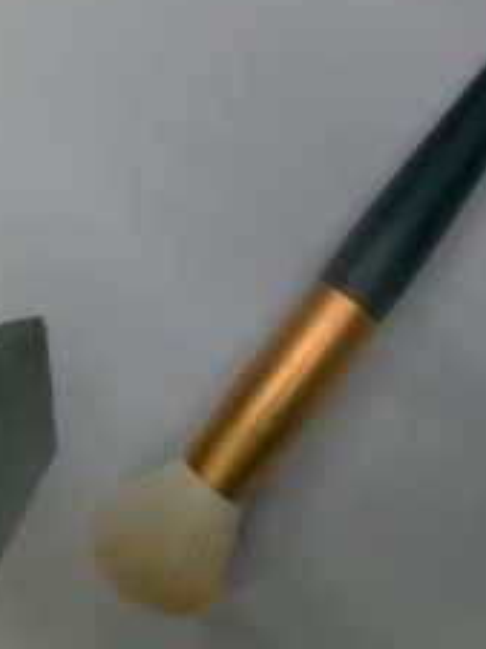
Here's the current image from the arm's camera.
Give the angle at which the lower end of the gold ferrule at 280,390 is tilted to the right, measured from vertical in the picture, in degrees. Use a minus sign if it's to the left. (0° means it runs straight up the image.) -38
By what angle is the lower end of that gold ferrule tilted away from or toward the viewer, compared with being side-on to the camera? 1 degree toward
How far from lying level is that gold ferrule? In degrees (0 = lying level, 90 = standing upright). 7 degrees
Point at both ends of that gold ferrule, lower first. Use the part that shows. 207,483 and 352,300
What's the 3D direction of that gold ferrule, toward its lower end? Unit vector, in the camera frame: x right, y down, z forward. [-0.63, 0.77, -0.07]
